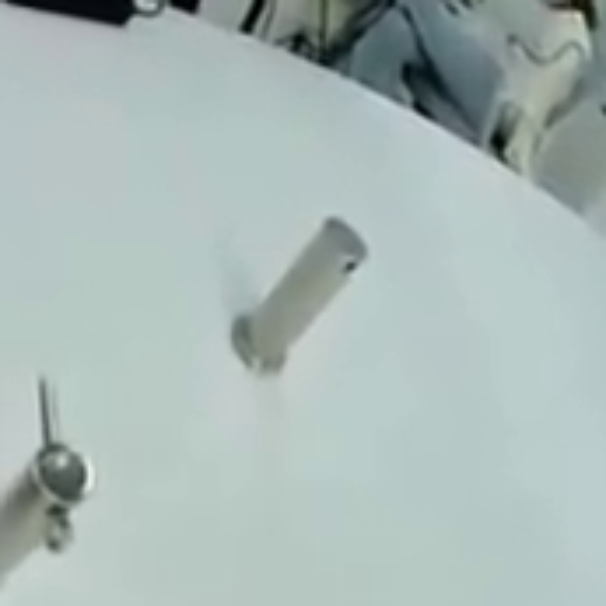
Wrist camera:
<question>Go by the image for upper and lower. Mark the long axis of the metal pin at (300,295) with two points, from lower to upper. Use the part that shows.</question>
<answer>(245,360) and (352,230)</answer>
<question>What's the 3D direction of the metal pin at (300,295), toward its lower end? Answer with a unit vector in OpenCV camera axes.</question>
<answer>[-0.59, 0.63, 0.51]</answer>
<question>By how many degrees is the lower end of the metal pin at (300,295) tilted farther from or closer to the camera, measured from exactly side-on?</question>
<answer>farther by 31°</answer>
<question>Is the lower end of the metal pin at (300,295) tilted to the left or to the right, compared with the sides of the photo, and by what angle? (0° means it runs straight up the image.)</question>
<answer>left by 40°</answer>
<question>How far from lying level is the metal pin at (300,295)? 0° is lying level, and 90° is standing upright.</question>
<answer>89°</answer>
